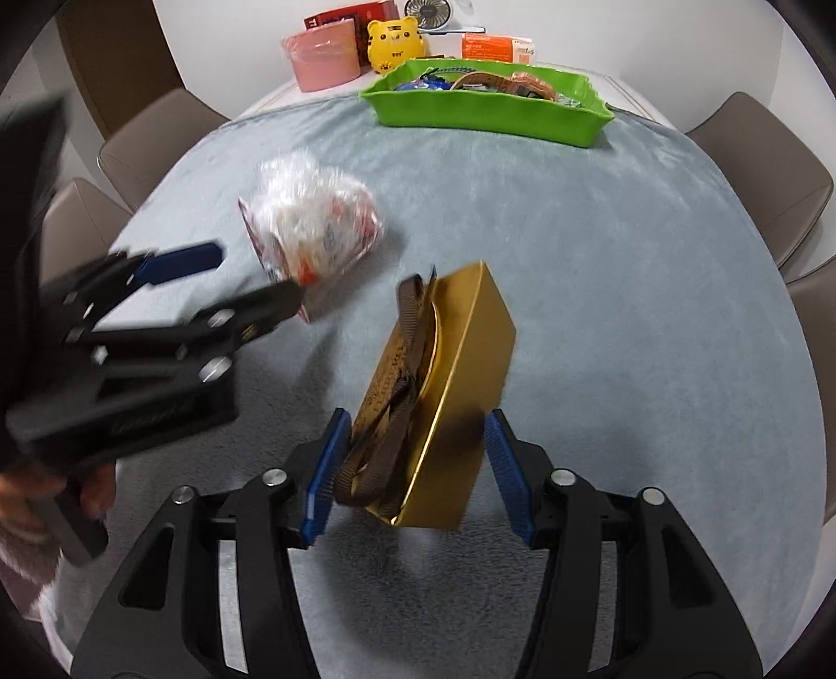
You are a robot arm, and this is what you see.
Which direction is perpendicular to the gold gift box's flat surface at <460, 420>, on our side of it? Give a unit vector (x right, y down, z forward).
[0.81, 0.05, -0.58]
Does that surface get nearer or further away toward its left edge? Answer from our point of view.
Nearer.
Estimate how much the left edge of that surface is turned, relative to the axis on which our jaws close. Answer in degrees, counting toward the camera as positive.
54
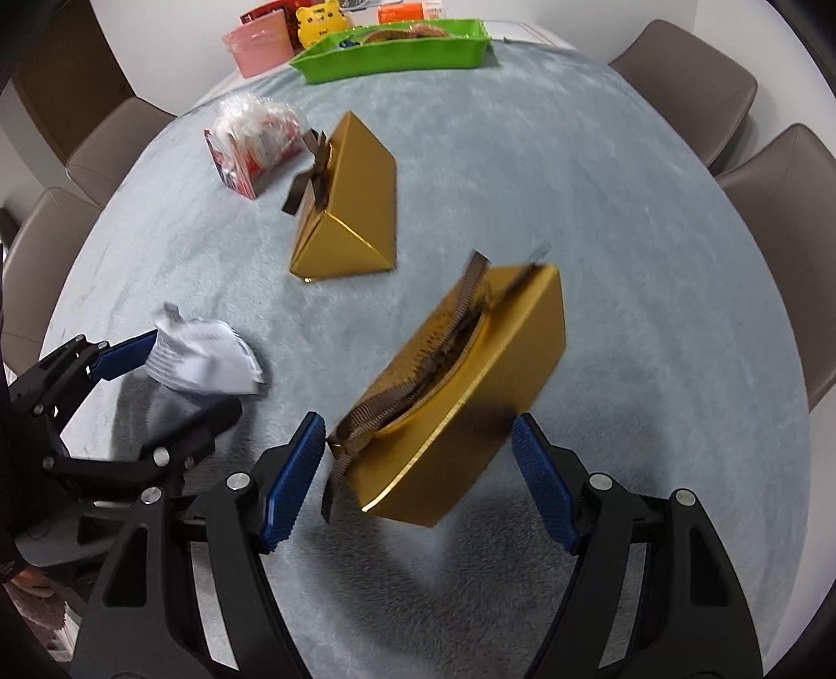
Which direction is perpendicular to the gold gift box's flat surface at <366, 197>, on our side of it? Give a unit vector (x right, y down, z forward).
[0.84, -0.23, -0.49]
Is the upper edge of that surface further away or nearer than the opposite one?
Further away.
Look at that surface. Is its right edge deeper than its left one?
Yes.
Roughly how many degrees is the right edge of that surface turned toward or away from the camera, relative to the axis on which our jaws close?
57 degrees away.
